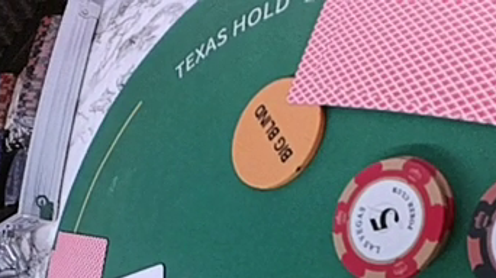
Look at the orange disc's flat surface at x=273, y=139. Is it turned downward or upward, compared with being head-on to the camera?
Upward
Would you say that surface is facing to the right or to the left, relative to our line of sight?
To the left
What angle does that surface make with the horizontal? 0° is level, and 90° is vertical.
1 degree
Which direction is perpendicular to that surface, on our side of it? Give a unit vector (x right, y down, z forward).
[-0.72, -0.32, -0.62]
